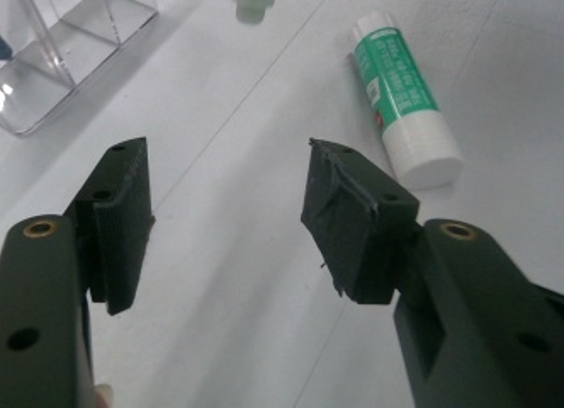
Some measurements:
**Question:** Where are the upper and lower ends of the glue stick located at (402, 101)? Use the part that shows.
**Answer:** (365, 16) and (437, 185)

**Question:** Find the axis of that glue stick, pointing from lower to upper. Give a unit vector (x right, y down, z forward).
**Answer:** [-0.16, -0.88, 0.45]

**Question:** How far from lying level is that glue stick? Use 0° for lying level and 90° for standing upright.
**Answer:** 1°

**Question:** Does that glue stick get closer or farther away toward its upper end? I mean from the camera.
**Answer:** farther away

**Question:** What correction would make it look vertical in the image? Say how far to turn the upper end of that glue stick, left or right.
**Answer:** turn it 23° right

